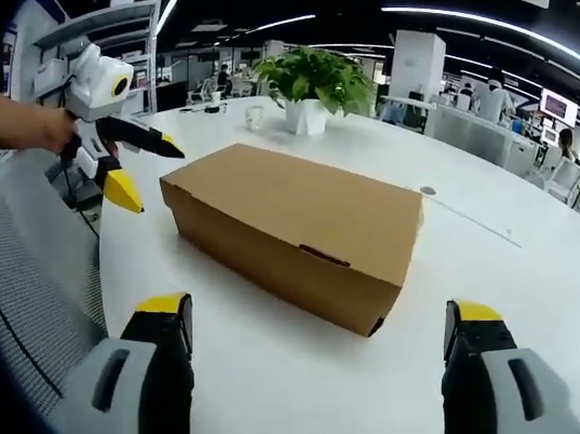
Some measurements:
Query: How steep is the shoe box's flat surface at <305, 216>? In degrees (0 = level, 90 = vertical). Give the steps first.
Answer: Normal (right, down, forward): x=0.01, y=-0.81, z=-0.59
Up: x=0.02, y=-0.80, z=-0.59
Result: 1°
